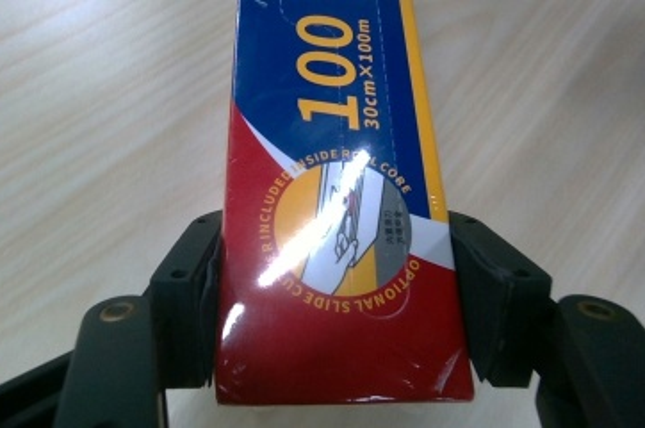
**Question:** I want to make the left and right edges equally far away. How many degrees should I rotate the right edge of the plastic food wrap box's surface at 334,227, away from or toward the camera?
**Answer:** turn it toward the camera by 4°

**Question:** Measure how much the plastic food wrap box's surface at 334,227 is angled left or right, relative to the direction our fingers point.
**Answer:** left by 2°

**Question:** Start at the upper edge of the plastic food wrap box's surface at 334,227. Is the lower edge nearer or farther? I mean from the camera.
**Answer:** nearer

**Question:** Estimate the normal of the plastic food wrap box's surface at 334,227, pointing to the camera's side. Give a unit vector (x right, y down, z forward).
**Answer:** (0.04, -0.29, -0.96)

